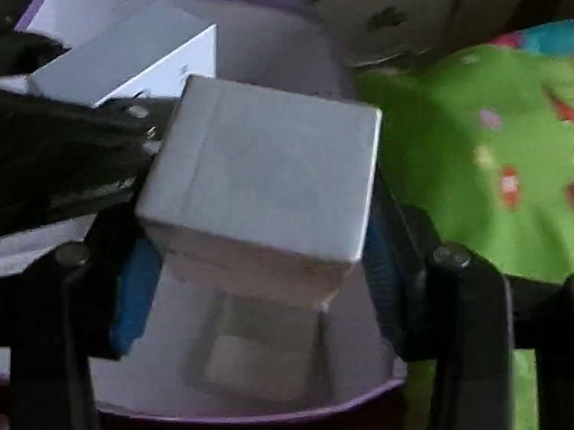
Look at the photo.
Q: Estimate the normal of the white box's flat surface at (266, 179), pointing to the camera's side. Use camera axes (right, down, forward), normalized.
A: [0.03, -0.32, -0.95]
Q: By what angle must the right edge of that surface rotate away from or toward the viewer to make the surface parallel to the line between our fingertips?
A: Turn it away from the viewer by 1 degree.
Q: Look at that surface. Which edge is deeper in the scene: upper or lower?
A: The upper edge.
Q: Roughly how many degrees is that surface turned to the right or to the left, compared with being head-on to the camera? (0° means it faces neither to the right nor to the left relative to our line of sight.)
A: 0 degrees.
